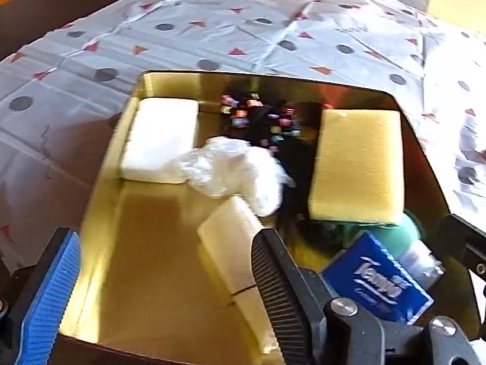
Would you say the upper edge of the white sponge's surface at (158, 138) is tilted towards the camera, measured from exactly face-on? no
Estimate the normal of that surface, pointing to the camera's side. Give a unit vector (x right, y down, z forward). [0.10, -0.61, -0.79]
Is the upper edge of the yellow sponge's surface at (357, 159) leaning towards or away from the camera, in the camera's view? away
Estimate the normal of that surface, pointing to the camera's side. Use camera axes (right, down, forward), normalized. [-0.18, -0.59, -0.79]
